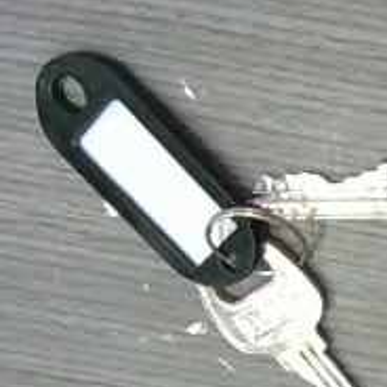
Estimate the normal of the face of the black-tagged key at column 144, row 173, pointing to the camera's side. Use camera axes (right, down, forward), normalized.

x=-0.57, y=0.24, z=-0.79

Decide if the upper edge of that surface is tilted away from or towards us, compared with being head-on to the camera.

towards us

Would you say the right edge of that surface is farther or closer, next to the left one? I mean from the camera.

closer

